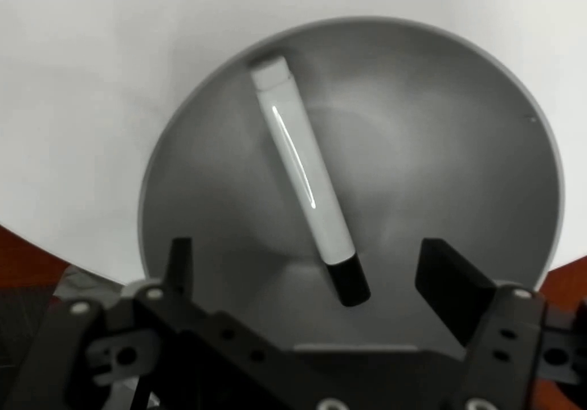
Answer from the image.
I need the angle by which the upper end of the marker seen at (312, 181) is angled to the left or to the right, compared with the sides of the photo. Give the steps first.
Ends: upper (266, 59); lower (358, 304)
Result: To the left by 21 deg
